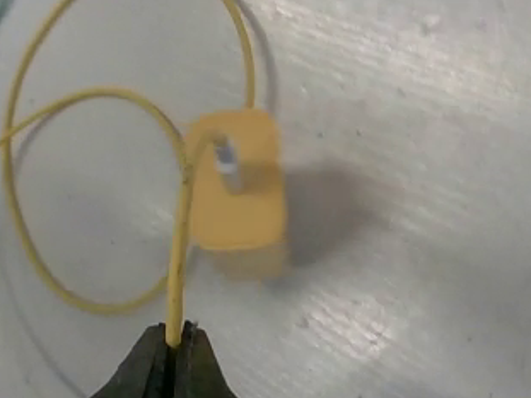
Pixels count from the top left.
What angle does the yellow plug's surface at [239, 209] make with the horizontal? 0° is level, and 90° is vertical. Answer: 29 degrees.
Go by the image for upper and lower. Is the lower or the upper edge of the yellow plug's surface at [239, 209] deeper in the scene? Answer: Upper.
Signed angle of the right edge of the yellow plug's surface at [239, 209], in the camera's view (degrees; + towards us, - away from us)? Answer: 4
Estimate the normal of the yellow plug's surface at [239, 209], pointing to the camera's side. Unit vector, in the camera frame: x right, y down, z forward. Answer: [-0.03, -0.32, -0.95]
